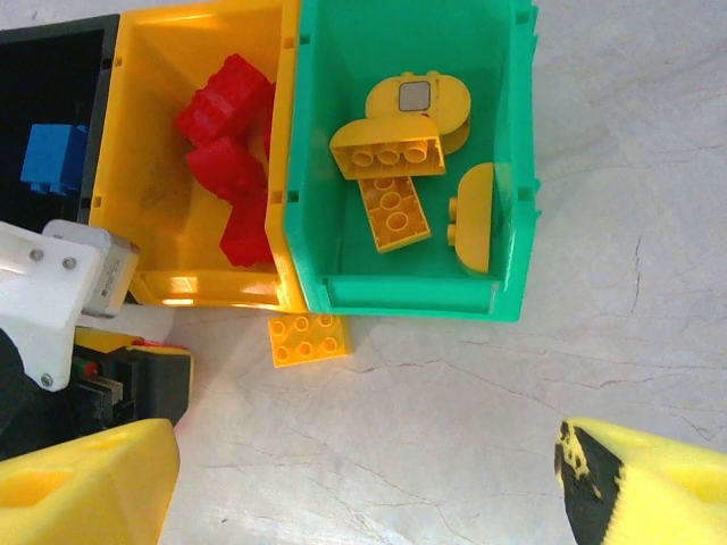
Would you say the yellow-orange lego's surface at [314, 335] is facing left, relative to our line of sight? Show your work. Normal (right, down, forward): [-0.19, -0.09, -0.98]
Result: yes
